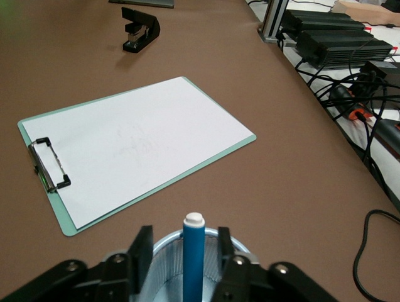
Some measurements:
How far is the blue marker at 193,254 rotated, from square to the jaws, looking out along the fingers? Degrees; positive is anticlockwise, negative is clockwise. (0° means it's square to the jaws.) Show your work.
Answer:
Ends: upper 194,212; lower 193,301
Axis, lower to upper (right, down, forward): [0.01, -1.00, -0.06]
Fingers: [0.00, -0.11, 0.99]
Result: -2
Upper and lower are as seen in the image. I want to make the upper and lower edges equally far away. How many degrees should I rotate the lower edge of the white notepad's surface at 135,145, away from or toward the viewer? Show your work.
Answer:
Normal (right, down, forward): [0.13, -0.69, -0.71]
Result: Turn it 45° away from the viewer.
